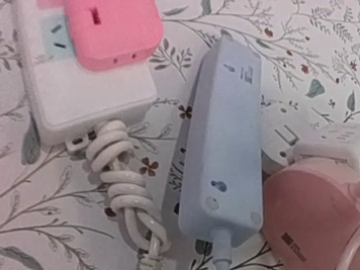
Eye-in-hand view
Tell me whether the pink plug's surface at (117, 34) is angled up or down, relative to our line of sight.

up

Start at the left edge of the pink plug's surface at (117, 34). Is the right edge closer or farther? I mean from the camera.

farther

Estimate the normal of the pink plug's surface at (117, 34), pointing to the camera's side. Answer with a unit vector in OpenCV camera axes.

(0.28, -0.29, -0.91)

